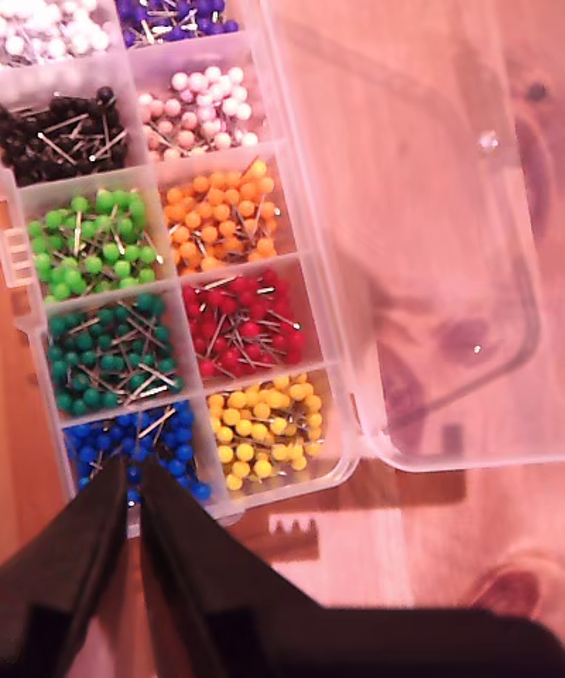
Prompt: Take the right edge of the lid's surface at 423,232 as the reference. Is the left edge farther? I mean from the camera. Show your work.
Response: Normal (right, down, forward): [0.35, -0.07, -0.93]
Result: no

